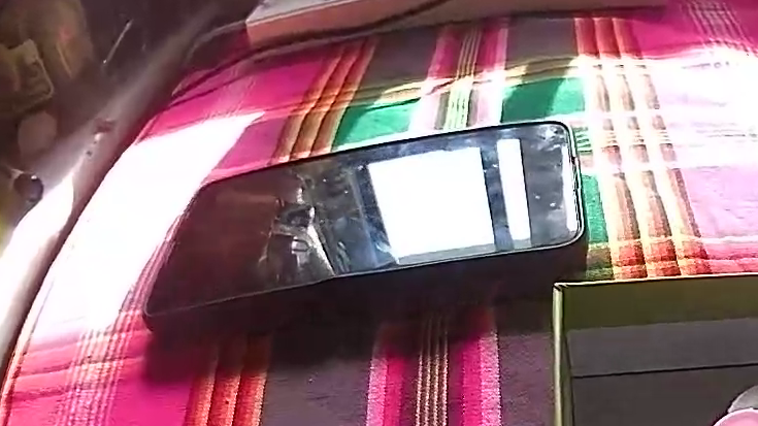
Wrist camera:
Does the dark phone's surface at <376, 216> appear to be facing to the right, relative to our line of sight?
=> Nope
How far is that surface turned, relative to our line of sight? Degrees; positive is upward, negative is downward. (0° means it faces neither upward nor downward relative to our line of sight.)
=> 52
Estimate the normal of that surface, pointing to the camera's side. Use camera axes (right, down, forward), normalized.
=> (-0.27, -0.76, -0.59)
